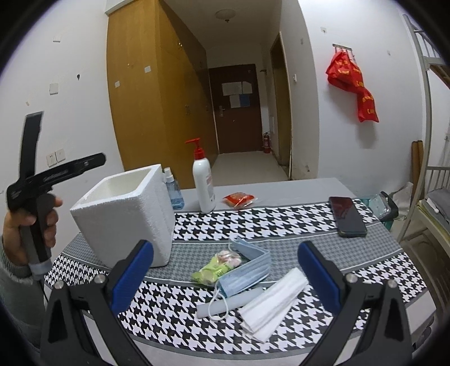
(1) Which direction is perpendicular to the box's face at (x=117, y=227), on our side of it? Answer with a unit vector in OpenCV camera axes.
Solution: (0.16, 0.37, -0.91)
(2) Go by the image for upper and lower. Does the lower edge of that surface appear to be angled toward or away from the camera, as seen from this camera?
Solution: away
